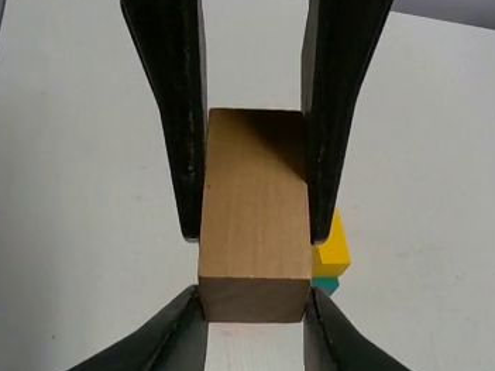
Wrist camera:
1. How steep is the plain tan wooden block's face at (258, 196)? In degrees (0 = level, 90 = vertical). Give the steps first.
Normal (right, down, forward): x=0.03, y=-0.57, z=-0.82
Up: x=0.24, y=-0.57, z=-0.78
Result: 12 deg
